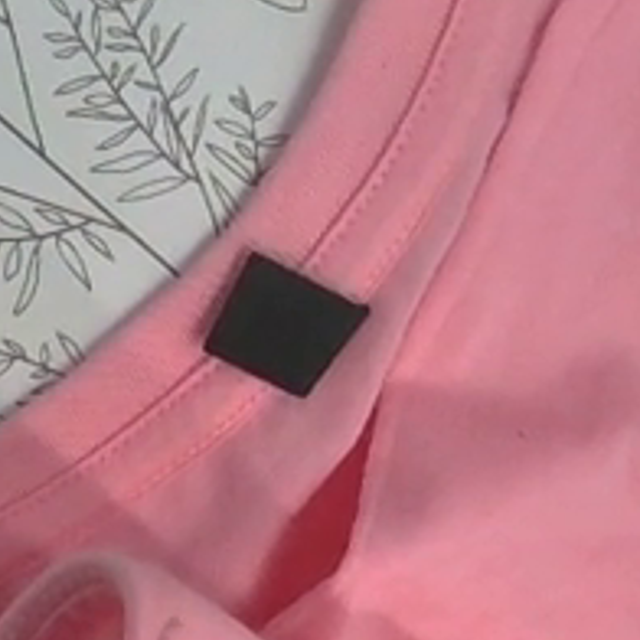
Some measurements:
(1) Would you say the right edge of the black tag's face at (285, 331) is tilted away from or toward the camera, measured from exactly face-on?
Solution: Away
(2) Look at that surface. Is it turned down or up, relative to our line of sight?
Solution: Down
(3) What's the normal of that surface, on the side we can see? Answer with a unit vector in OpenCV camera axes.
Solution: (0.34, 0.25, -0.91)
